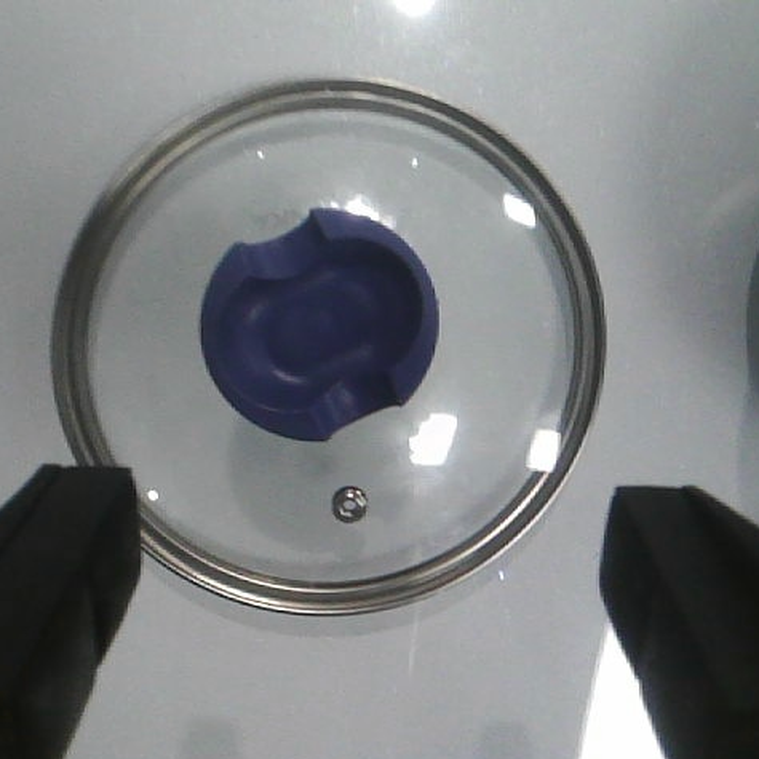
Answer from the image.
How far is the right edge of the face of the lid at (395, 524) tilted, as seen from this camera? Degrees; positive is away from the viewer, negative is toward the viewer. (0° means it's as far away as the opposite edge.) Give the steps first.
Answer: Normal (right, down, forward): (-0.01, -0.05, -1.00)
Result: 1
